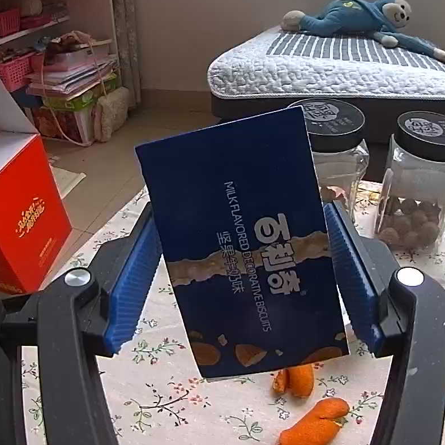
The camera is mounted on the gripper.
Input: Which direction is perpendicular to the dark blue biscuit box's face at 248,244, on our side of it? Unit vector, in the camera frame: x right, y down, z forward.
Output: x=-0.15, y=0.21, z=-0.97
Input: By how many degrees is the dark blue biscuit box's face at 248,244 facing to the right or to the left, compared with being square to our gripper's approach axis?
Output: Left by 6 degrees
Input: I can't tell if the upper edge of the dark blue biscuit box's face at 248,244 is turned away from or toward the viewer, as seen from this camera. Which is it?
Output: Toward
